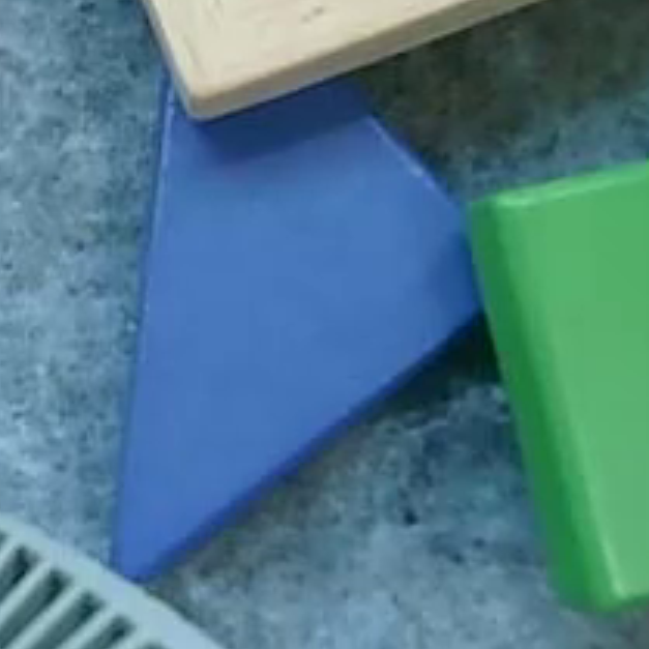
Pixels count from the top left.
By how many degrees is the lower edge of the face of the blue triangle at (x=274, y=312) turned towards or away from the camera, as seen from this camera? towards the camera by 5 degrees
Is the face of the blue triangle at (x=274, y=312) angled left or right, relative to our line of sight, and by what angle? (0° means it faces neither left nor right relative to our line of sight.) left by 2 degrees
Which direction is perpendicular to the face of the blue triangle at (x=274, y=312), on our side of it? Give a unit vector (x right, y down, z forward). (0.01, -0.08, -1.00)
